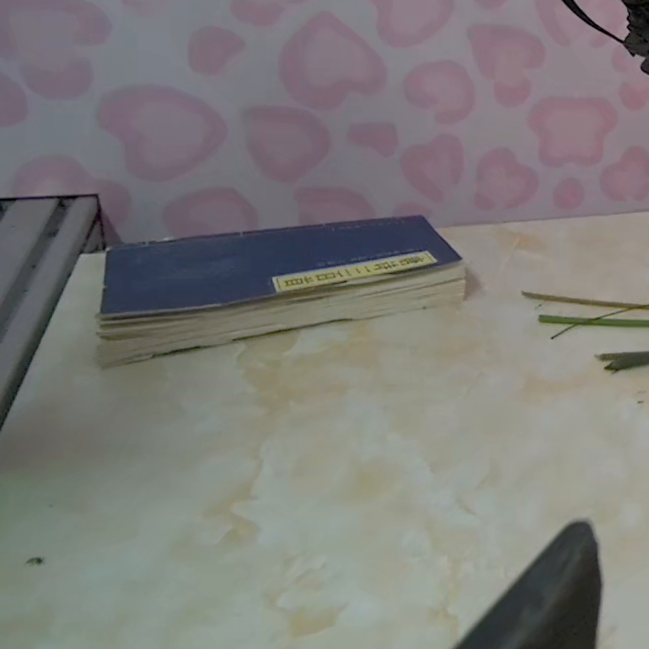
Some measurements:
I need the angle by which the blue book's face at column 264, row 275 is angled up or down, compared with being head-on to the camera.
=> 66 degrees up.
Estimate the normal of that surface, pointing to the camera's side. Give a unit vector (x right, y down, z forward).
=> [-0.09, -0.88, -0.46]
